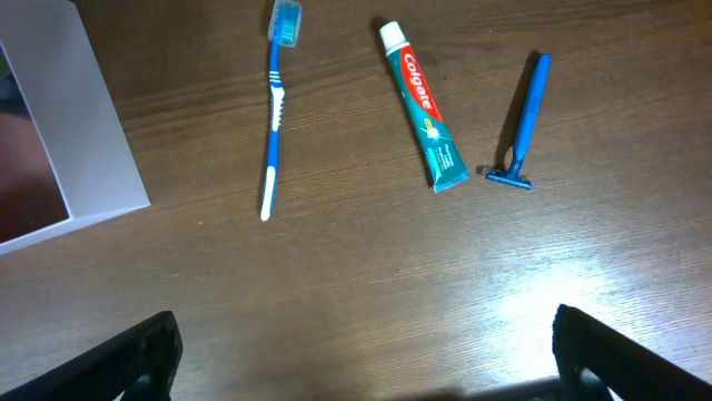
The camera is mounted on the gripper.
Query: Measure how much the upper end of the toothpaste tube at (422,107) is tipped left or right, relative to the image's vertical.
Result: 22° left.
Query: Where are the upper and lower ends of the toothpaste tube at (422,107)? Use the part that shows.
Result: (387,24) and (454,185)
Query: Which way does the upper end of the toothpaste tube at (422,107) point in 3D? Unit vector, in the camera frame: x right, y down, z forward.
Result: (-0.41, -0.90, -0.16)
